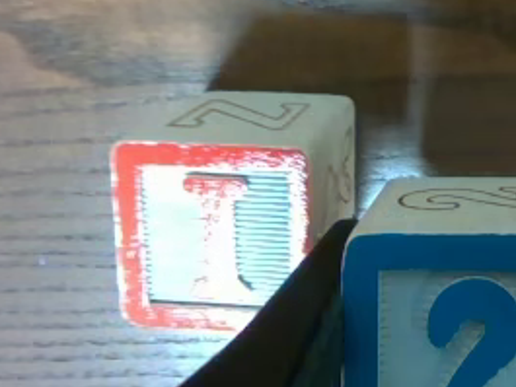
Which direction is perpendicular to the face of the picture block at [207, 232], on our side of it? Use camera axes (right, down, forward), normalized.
(-0.33, 0.36, -0.87)
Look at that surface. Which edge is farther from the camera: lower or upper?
lower
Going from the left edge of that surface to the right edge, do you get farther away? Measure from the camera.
no
